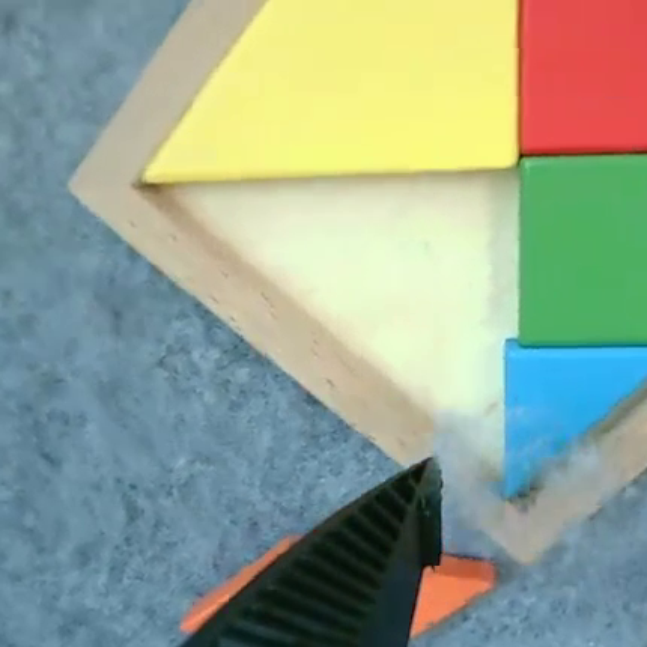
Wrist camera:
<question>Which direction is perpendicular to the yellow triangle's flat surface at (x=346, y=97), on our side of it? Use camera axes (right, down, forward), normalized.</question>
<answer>(-0.31, 0.32, -0.90)</answer>
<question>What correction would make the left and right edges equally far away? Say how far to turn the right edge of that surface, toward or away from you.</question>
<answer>turn it away from me by 16°</answer>
